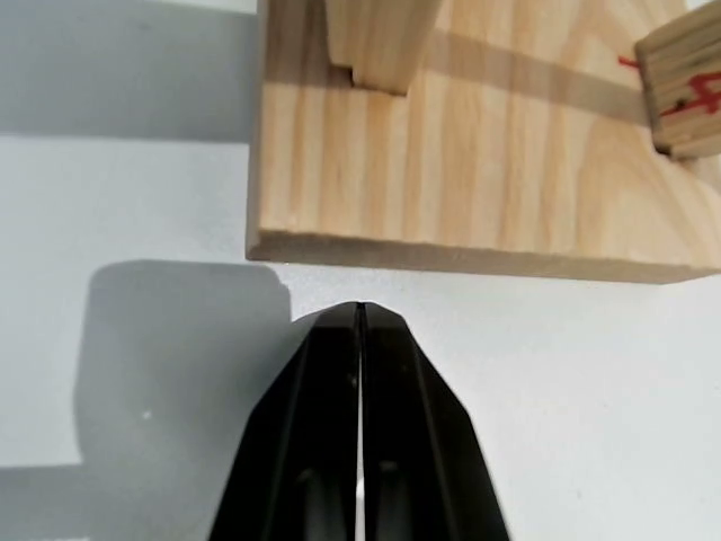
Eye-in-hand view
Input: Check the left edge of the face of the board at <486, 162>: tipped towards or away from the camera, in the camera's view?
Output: Towards
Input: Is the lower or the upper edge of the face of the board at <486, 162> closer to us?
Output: Lower
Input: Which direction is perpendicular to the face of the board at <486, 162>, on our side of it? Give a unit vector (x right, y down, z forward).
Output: (0.28, -0.18, -0.94)
